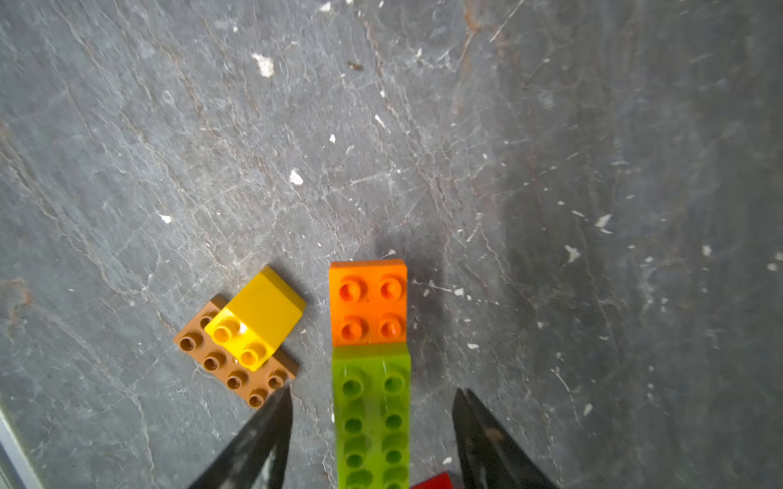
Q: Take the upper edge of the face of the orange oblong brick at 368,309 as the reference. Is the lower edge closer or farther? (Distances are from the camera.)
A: Farther
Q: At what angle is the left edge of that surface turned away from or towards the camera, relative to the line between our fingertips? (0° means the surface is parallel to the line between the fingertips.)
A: 3 degrees towards the camera
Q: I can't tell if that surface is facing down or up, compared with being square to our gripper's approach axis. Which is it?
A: Up
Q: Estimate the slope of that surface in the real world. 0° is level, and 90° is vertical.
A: 2 degrees
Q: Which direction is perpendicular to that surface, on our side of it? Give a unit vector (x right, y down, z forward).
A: x=0.10, y=0.20, z=-0.98
